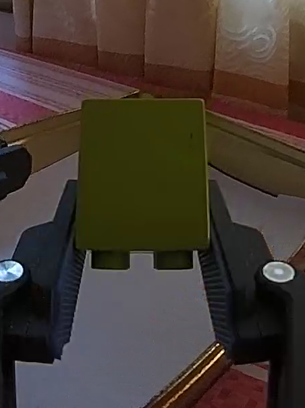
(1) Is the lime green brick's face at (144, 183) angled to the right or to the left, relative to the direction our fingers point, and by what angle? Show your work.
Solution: Normal (right, down, forward): (0.00, -0.09, -1.00)
Fingers: (-0.03, -0.52, 0.86)
Result: Left by 2°
